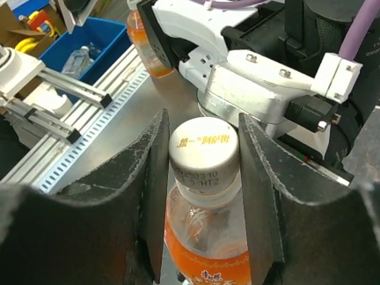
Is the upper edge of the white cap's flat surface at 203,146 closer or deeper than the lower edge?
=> deeper
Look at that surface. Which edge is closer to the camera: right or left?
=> the right edge
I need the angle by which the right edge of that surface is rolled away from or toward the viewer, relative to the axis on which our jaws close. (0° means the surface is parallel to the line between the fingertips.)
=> 7 degrees toward the viewer
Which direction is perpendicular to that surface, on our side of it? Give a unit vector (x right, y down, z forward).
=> [-0.16, -0.58, -0.80]
